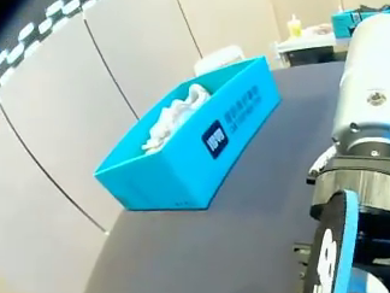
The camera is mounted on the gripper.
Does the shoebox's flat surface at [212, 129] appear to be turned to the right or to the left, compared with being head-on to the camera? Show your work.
Normal (right, down, forward): x=0.68, y=-0.10, z=-0.73
Result: to the right
